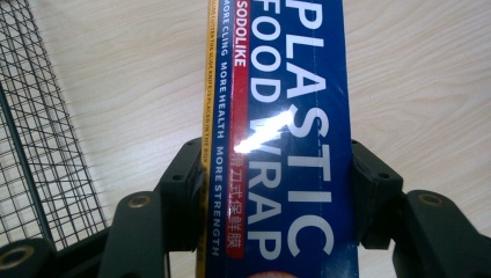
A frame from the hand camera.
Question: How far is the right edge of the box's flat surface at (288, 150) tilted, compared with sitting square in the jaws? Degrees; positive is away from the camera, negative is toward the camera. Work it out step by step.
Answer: Normal (right, down, forward): (0.09, -0.23, -0.97)
Line between the fingertips: (1.00, 0.00, 0.00)
Result: 5

